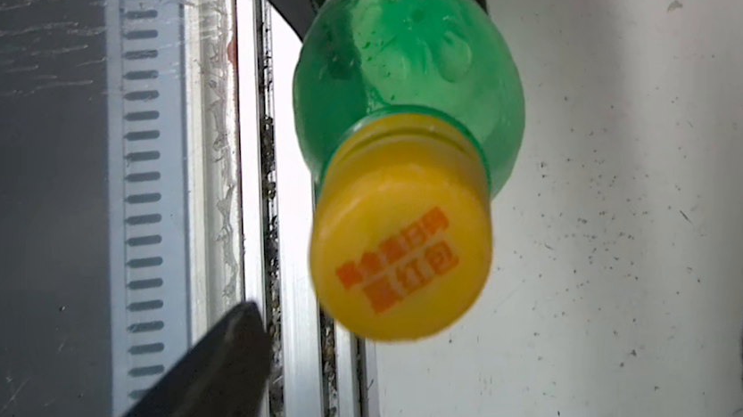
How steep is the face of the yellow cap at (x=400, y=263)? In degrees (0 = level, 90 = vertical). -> 14 deg
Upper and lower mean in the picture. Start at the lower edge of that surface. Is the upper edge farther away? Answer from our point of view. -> no
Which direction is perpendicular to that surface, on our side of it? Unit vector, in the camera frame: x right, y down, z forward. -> [-0.03, 0.44, -0.90]
